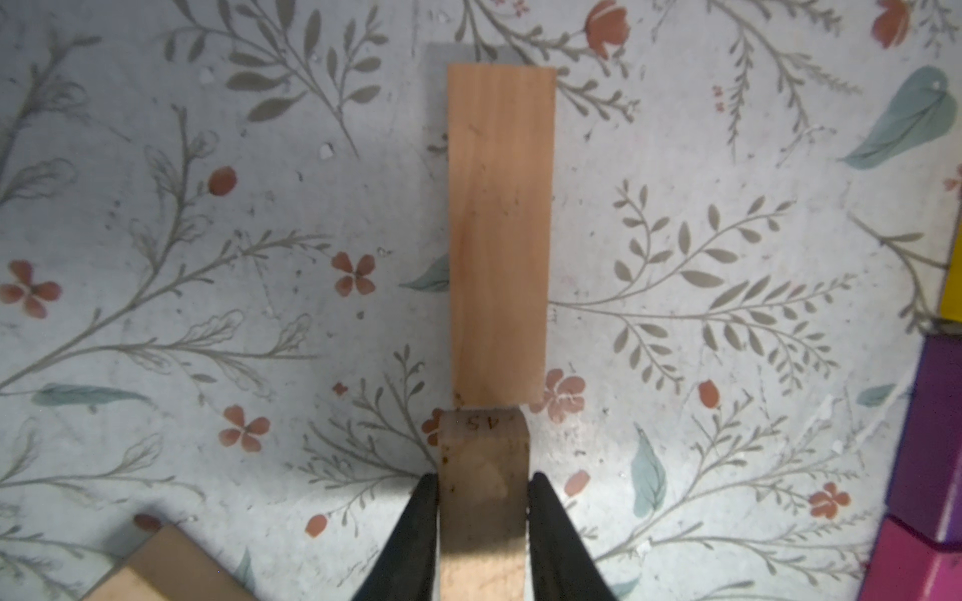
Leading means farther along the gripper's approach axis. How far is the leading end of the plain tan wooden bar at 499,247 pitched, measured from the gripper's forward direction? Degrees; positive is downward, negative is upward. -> -74
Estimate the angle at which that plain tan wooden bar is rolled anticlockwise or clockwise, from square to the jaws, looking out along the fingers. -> Clockwise by 1°.
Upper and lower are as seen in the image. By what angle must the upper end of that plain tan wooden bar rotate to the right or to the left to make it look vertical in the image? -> Turn it left by 1°.
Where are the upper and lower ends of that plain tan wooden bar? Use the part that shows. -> 503,63 and 496,407
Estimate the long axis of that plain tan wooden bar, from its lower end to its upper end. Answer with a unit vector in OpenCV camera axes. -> [0.01, -0.98, -0.19]
